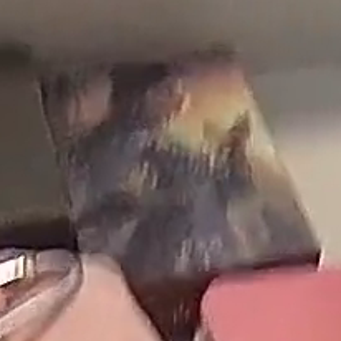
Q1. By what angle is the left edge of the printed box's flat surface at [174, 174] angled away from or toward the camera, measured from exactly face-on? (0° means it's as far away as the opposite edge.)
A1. toward the camera by 3 degrees

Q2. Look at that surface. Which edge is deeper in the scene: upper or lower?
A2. the upper edge

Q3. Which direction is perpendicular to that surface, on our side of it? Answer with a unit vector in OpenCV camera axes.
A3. (0.04, -0.76, -0.65)

